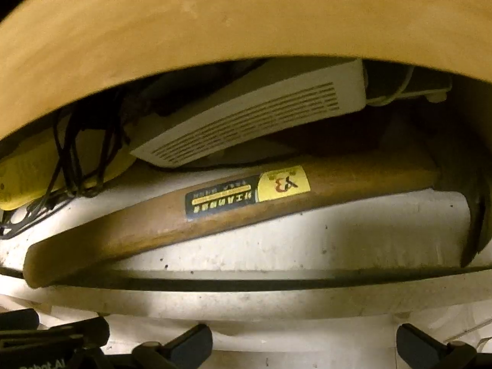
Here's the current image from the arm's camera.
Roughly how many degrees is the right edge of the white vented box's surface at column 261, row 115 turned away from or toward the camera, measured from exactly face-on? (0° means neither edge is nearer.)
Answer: 5 degrees toward the camera
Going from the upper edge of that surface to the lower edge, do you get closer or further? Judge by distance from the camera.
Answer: further
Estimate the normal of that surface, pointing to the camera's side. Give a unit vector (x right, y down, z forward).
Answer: (-0.07, 0.87, -0.49)
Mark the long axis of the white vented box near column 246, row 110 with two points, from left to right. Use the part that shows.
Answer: column 134, row 162 and column 365, row 77
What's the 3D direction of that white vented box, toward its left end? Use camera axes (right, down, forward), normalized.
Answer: (-0.84, 0.21, 0.50)
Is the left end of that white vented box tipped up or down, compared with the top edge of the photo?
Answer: down
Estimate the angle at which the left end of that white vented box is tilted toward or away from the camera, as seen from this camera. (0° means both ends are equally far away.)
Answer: 31 degrees away from the camera
